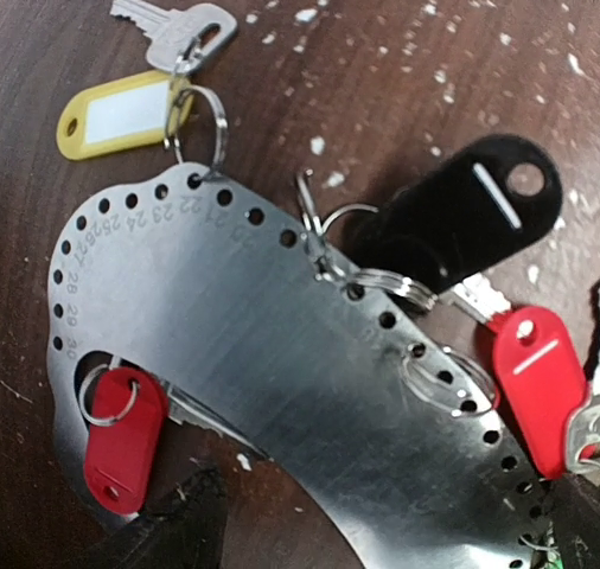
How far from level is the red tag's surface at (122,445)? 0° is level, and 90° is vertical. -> 4 degrees.
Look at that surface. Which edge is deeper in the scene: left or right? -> The left edge.
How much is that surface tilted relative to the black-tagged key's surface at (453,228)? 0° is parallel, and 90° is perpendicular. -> 38 degrees.
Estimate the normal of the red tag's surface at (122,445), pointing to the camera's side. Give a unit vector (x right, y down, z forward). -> x=-0.15, y=-0.02, z=-0.99
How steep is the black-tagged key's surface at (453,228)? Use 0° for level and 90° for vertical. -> 34 degrees.
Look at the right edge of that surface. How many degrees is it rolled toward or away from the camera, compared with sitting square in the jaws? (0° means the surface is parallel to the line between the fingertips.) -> Toward the camera by 22 degrees.
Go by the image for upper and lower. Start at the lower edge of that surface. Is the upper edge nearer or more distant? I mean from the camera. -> Nearer.
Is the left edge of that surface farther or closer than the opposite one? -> Farther.
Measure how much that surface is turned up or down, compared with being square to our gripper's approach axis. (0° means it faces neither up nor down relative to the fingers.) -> Down by 2 degrees.
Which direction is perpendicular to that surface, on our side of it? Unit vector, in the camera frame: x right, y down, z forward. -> x=-0.55, y=0.40, z=-0.73
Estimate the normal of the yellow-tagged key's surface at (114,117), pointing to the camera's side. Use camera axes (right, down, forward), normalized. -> x=-0.20, y=0.04, z=-0.98
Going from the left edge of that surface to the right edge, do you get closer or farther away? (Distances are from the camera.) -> Closer.
